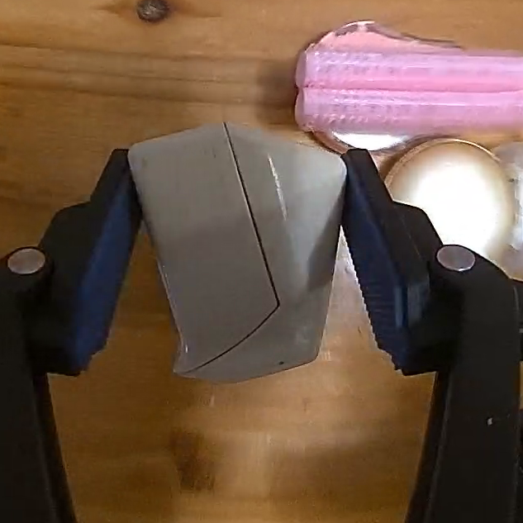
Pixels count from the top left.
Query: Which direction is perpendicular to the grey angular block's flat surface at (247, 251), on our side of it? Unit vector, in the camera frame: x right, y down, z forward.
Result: (0.14, 0.22, -0.96)
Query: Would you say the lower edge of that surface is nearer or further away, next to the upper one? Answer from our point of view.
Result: Further away.
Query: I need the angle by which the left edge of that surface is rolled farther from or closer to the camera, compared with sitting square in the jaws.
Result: Closer to the camera by 5 deg.
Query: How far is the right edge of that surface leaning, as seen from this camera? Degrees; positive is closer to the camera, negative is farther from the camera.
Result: -7
